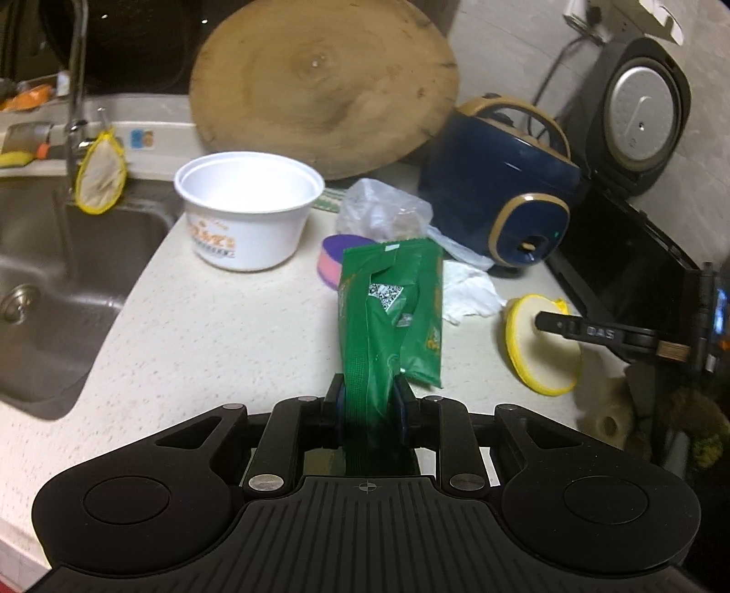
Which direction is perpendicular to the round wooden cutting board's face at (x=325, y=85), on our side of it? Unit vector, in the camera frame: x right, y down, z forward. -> x=0.04, y=0.39, z=-0.92
